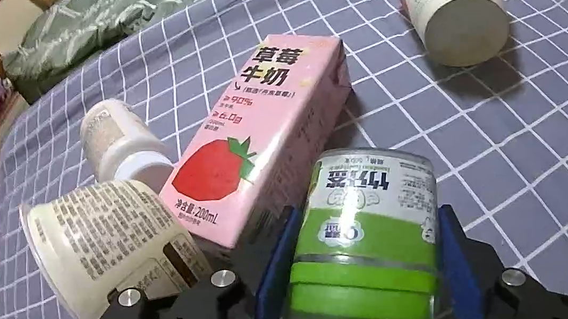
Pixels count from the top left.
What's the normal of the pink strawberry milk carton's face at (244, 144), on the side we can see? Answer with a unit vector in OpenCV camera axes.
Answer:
x=-0.26, y=-0.57, z=-0.78
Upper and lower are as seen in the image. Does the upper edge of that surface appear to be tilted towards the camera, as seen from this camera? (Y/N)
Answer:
N
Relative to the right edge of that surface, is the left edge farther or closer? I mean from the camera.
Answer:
farther
